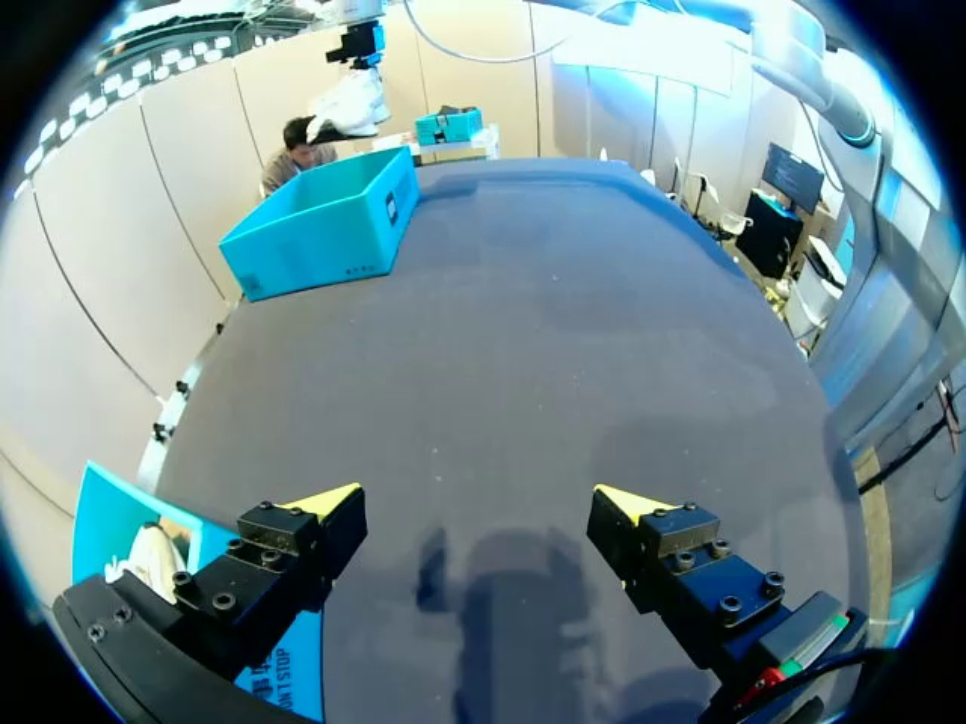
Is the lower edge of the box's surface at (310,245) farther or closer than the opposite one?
farther
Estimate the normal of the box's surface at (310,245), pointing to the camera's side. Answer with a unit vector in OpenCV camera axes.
[0.04, 0.79, -0.62]
